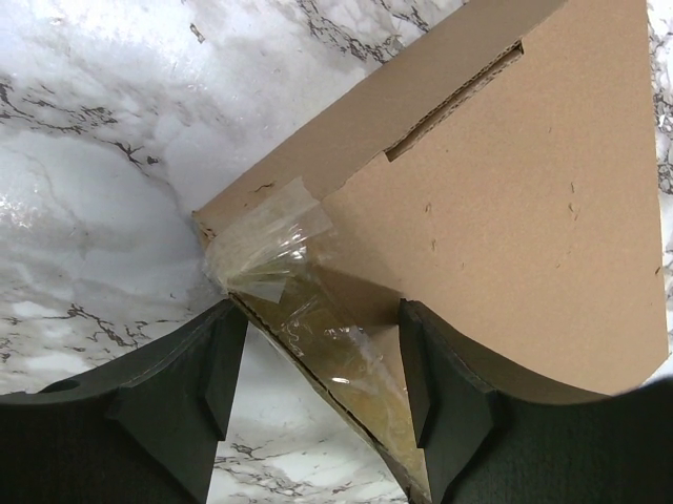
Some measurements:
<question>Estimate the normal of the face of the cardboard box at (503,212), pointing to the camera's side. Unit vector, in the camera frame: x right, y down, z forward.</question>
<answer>x=0.44, y=0.33, z=-0.84</answer>
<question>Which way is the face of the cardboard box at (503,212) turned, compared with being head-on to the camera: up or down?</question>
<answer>down</answer>
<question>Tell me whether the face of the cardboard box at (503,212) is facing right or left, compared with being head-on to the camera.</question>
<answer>right</answer>
